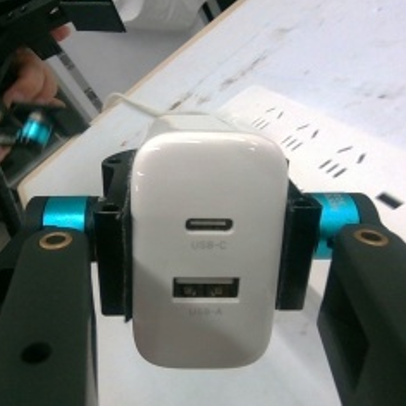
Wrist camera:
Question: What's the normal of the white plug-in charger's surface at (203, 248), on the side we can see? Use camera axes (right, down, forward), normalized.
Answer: (0.07, 0.26, -0.96)

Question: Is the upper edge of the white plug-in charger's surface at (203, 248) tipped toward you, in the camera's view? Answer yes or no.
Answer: Yes.

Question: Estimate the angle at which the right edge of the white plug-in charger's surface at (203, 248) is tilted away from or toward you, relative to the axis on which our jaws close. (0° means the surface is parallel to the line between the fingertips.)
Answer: 2° toward me.

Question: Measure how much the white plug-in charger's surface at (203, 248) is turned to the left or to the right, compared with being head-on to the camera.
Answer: 5° to the right.

